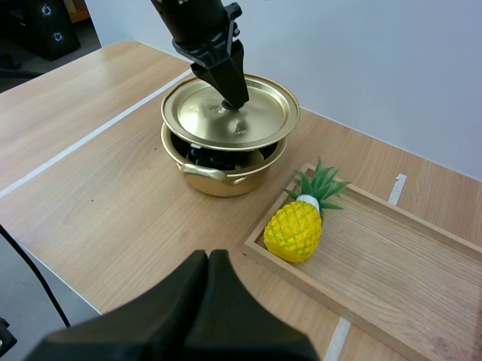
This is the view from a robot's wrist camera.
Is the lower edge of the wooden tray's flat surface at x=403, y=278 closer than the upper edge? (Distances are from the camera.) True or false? True.
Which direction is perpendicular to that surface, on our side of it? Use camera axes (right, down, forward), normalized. [0.04, -0.64, -0.76]
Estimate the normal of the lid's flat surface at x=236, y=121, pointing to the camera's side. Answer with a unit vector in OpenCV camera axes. [0.09, -0.65, -0.76]
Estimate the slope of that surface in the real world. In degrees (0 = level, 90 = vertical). 4°.
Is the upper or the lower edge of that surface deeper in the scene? Upper.
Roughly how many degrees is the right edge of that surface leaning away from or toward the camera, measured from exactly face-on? 7° away.
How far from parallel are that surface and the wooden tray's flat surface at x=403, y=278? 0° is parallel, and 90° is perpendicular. 3°.
